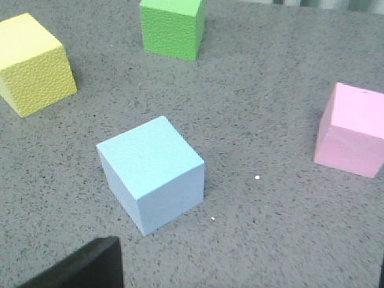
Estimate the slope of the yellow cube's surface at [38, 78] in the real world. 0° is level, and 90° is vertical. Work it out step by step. Normal (right, down, forward): x=0.65, y=0.60, z=-0.46
Up: x=0.01, y=-0.63, z=-0.78
Result: 89 degrees
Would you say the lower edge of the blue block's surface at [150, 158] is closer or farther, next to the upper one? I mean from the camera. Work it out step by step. Normal (right, down, forward): x=0.02, y=-0.63, z=-0.78
Result: closer
